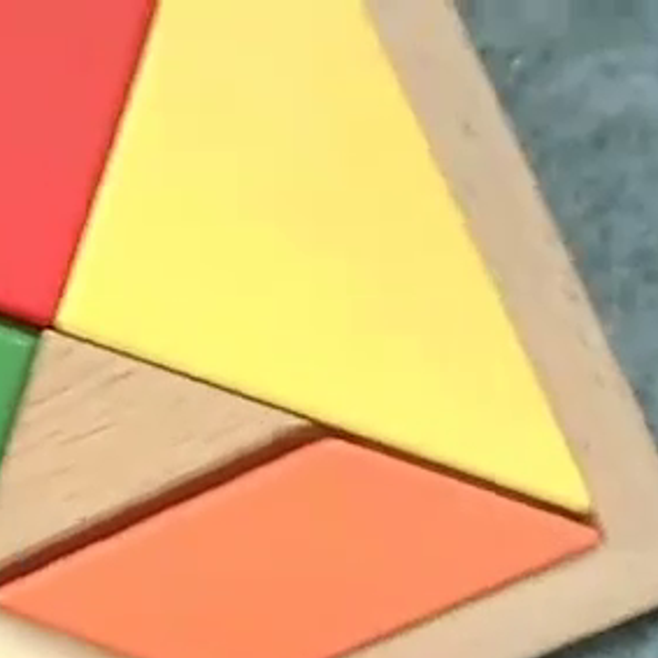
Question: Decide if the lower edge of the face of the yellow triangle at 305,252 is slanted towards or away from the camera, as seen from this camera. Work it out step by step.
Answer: Normal (right, down, forward): x=0.23, y=-0.11, z=-0.97
Result: towards the camera

